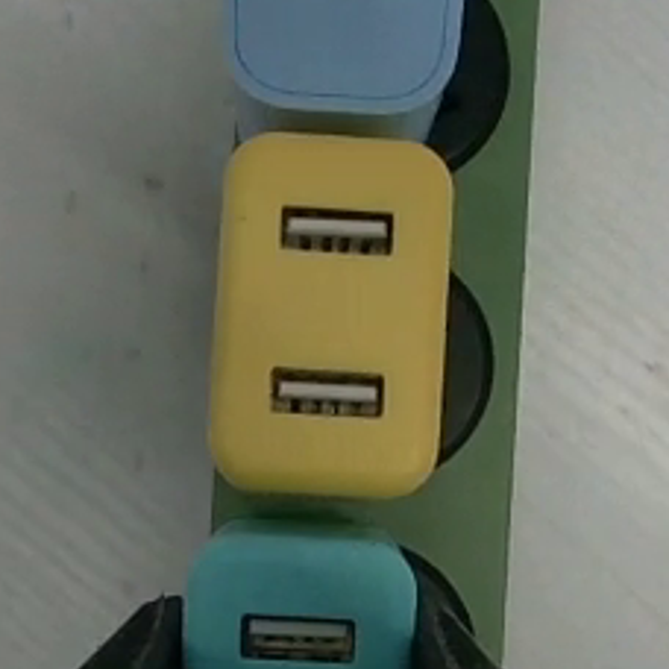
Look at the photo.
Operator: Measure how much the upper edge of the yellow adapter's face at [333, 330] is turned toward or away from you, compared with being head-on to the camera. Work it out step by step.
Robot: Normal (right, down, forward): [0.10, -0.08, -0.99]
Result: 5° away
